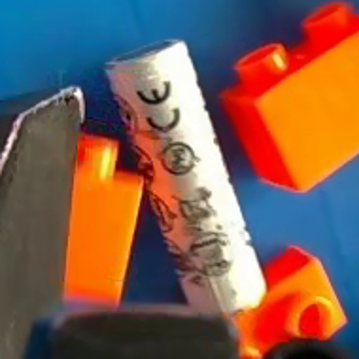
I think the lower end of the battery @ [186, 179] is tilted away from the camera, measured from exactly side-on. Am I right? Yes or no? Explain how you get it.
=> Ends: lower [230, 314]; upper [144, 48]
Axis, upper to lower (right, down, forward): (0.30, 0.90, 0.32)
Result: Yes
